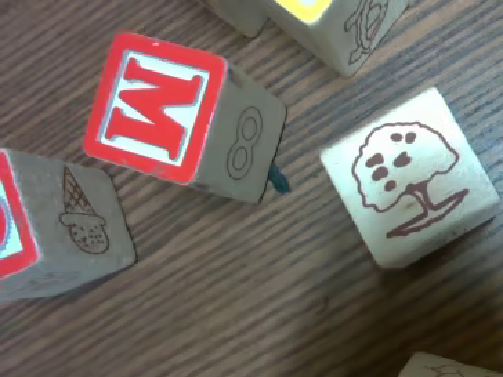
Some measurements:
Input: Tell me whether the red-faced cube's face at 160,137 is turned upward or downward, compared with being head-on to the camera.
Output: up
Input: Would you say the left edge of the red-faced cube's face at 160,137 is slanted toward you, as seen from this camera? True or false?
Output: false
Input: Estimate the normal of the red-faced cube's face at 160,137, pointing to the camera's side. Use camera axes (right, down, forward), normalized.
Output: x=-0.47, y=-0.15, z=-0.87
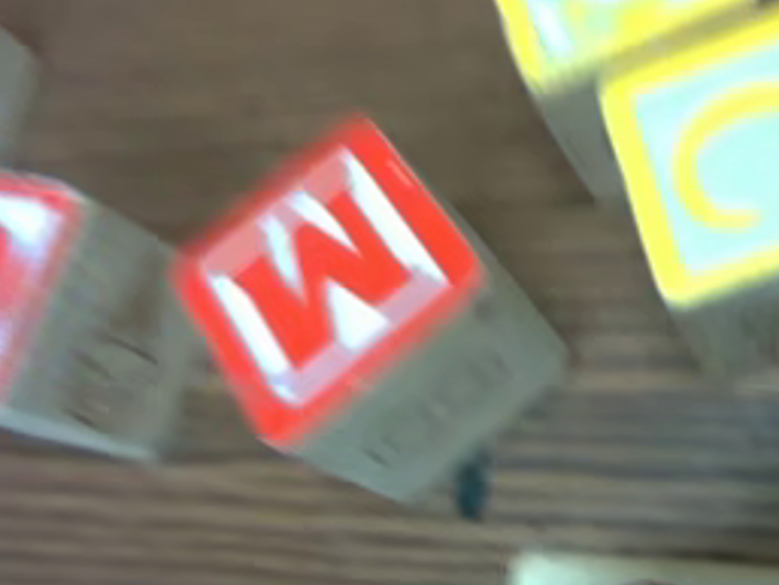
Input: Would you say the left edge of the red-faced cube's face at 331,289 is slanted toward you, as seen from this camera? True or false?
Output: false
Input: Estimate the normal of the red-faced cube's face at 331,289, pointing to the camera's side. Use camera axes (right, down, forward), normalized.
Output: x=-0.46, y=-0.37, z=-0.81
